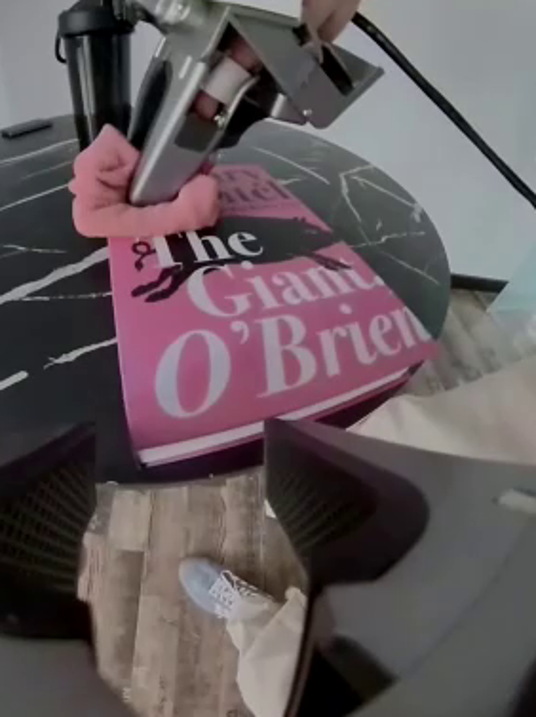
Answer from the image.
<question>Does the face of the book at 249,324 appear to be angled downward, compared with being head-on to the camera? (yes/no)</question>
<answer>No</answer>
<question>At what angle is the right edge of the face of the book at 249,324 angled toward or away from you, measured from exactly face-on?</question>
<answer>15 degrees away</answer>
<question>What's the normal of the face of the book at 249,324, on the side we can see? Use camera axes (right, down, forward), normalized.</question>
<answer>[0.26, -0.53, -0.81]</answer>
